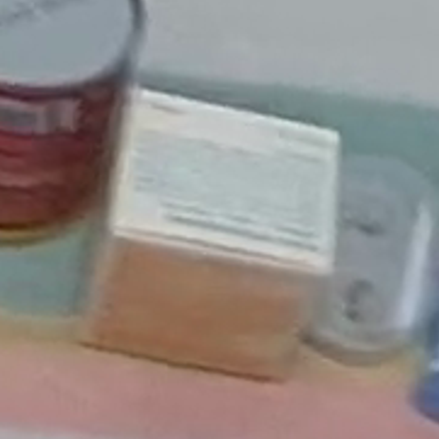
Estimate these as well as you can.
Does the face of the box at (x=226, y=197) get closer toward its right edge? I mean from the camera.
nope
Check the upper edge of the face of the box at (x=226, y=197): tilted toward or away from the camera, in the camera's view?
away
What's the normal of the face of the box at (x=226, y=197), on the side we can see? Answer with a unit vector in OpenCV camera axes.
[0.22, -0.55, -0.80]
